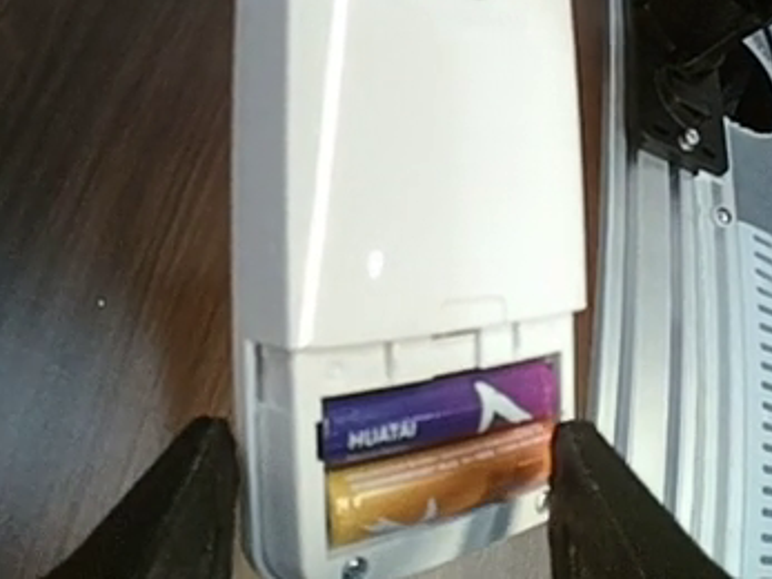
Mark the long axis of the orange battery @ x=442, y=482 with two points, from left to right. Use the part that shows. x=322, y=511 and x=560, y=446
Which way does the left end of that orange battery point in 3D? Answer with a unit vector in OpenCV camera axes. x=-0.82, y=0.06, z=-0.57
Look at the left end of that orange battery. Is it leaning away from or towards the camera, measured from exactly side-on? Towards
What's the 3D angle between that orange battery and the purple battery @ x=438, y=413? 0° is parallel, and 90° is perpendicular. 1°
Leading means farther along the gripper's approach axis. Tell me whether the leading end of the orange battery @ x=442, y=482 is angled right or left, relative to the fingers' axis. Right
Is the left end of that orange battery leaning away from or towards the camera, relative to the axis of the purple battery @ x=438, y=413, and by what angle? 1° away
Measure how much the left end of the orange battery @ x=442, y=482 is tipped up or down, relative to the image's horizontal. 15° down
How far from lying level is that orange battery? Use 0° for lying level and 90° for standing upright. 9°
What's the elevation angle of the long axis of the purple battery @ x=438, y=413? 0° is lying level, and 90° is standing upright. 10°
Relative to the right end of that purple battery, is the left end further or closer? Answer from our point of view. Closer
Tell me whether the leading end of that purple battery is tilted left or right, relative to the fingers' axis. Right
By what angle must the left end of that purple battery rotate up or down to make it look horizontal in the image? Turn it 11° up
